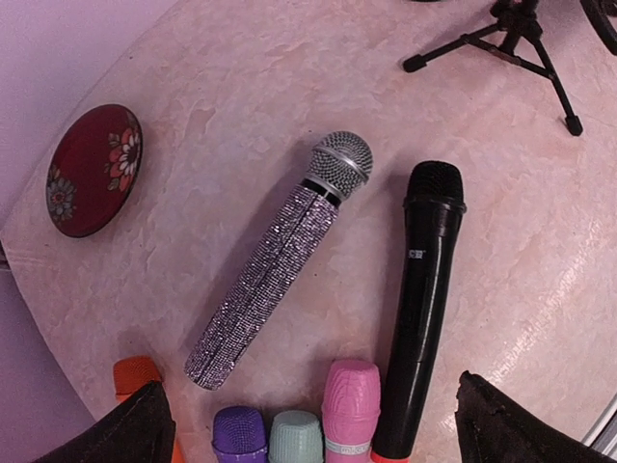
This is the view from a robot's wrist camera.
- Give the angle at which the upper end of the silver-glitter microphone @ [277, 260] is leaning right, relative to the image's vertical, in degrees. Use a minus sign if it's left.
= 34
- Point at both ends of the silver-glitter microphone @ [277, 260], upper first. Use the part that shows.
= [359, 137] and [196, 383]
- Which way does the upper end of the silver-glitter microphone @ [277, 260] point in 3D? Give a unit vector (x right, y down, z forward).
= (0.56, -0.83, 0.00)
